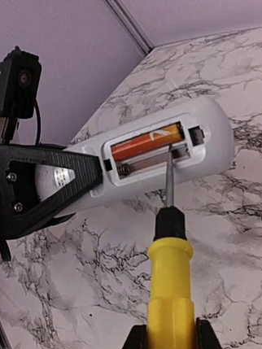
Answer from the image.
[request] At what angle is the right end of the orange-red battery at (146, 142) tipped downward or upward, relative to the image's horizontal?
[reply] 20° upward
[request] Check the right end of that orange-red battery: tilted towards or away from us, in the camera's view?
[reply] towards us
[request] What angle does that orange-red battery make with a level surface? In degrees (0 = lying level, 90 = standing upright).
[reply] 5°
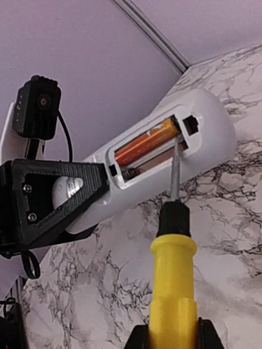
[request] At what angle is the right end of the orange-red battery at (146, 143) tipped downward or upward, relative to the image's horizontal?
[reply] 32° upward
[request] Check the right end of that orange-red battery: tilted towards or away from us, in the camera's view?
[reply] towards us
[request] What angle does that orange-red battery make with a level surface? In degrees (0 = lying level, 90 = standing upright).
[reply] 5°
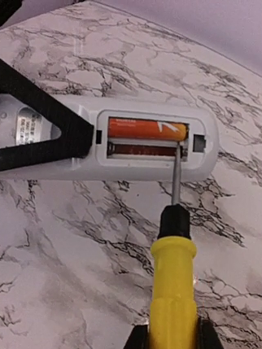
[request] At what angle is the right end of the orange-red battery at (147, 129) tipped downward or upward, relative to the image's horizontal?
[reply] 5° downward
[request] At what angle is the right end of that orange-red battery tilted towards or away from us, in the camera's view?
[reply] 16° away from us
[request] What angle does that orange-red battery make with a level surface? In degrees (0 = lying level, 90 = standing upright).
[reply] 6°
